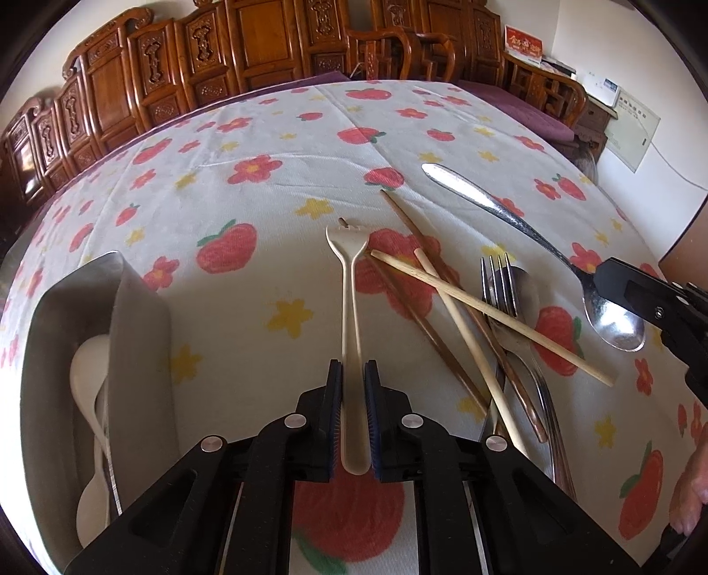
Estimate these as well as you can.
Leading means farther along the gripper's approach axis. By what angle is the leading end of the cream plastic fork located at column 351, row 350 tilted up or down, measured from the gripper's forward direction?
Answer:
Up by 43°
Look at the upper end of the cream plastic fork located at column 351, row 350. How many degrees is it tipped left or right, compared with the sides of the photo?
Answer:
Left by 2°
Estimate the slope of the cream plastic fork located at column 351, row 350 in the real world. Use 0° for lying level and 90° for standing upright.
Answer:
1°
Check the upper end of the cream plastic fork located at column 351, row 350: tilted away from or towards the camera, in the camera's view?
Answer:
Away from the camera
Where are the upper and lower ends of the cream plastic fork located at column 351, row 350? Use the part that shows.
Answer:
column 347, row 225 and column 356, row 475
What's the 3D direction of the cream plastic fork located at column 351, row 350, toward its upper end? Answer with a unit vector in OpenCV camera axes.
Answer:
(-0.04, -0.83, 0.56)
